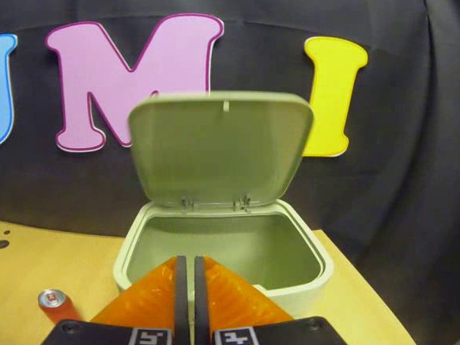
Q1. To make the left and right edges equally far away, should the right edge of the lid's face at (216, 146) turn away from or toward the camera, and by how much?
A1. turn it toward the camera by 5 deg

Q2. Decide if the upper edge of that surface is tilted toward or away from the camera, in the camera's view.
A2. toward

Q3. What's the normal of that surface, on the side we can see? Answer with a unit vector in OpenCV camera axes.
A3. x=0.10, y=0.72, z=-0.68

